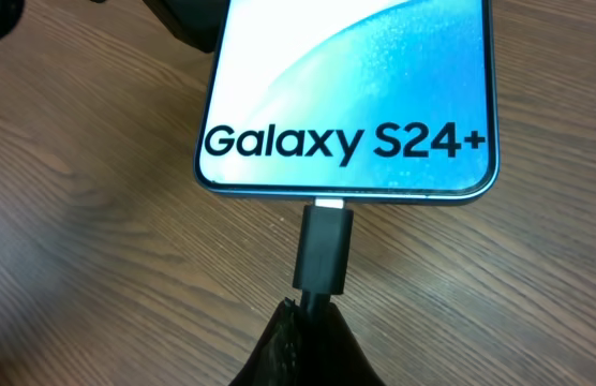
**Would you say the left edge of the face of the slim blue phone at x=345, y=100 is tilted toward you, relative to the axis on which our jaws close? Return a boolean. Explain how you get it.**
Normal (right, down, forward): x=-0.23, y=-0.22, z=-0.95
Line between the fingertips: x=1.00, y=0.01, z=-0.06
Result: false

